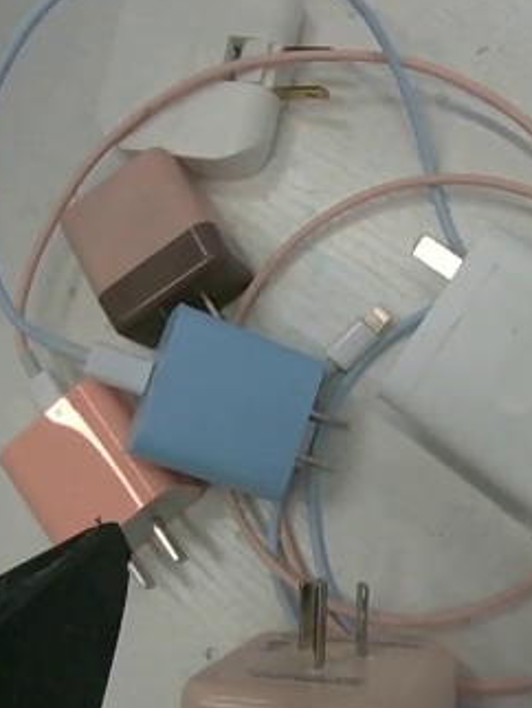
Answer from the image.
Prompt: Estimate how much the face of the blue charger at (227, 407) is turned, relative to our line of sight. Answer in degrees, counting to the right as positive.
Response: 6

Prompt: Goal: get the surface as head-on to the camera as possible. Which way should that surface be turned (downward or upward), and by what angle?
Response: turn it downward by 19°

